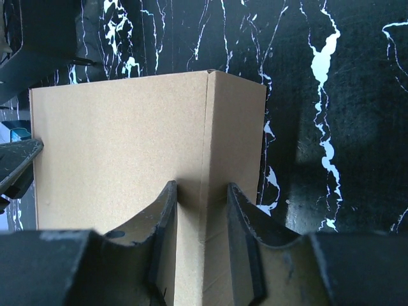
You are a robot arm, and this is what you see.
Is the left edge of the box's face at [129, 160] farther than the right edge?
yes

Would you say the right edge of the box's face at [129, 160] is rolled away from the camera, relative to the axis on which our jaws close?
no

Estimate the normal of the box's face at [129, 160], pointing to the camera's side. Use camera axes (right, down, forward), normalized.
[-0.63, 0.07, -0.78]

